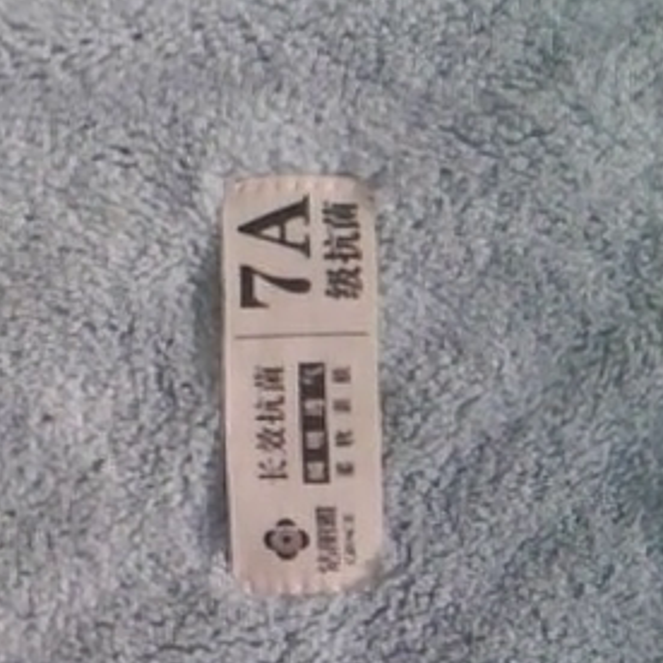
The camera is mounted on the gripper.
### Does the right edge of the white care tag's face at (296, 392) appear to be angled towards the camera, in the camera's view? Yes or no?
No

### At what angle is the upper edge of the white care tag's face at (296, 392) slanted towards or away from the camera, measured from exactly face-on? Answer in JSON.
{"direction": "away", "degrees": 8}

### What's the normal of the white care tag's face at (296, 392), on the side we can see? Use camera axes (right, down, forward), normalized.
x=0.19, y=-0.19, z=-0.96

